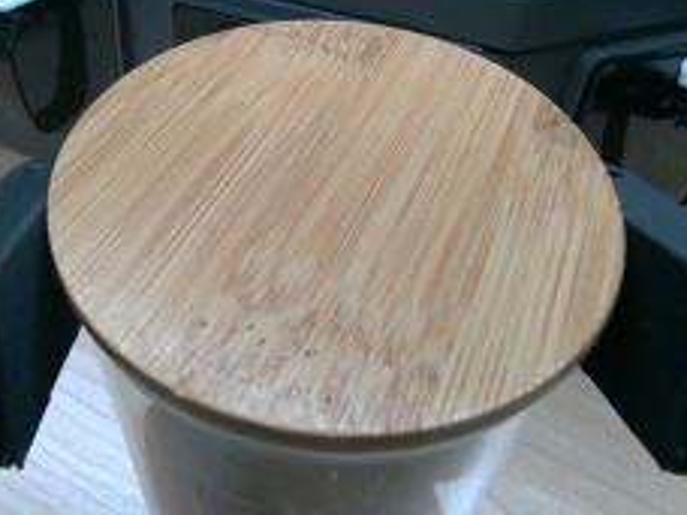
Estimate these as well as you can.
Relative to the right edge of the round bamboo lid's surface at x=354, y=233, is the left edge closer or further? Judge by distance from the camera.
closer

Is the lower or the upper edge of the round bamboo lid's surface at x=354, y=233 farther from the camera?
upper

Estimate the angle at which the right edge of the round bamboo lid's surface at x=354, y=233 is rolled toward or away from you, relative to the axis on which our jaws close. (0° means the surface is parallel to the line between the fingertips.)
0 deg

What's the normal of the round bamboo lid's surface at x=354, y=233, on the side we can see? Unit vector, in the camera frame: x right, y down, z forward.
[0.11, -0.60, -0.79]

